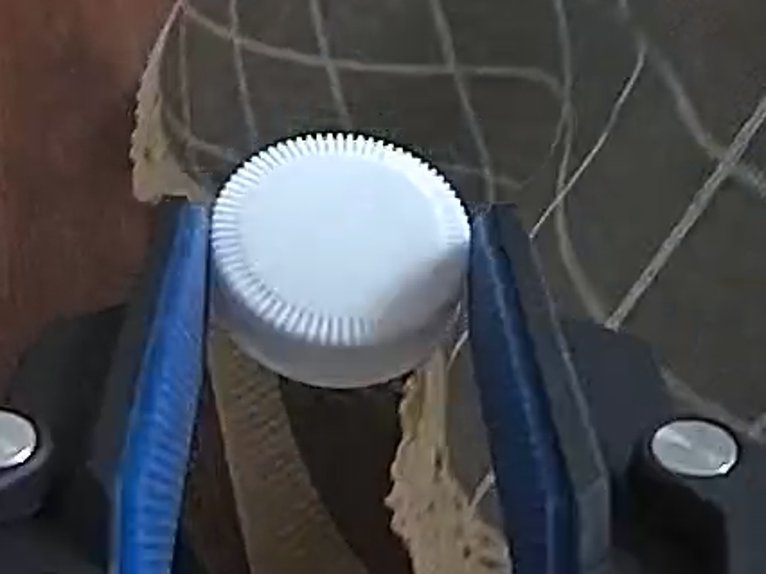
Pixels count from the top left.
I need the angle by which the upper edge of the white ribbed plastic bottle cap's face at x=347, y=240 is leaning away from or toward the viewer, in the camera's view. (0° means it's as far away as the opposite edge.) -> 22 deg away.
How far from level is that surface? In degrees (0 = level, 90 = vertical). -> 6 deg.
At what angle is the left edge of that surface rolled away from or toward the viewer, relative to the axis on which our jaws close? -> 2 deg toward.
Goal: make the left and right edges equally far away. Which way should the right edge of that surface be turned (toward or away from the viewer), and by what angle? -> Turn it 4 deg toward the viewer.
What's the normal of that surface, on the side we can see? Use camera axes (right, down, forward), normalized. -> (0.09, -0.33, -0.94)
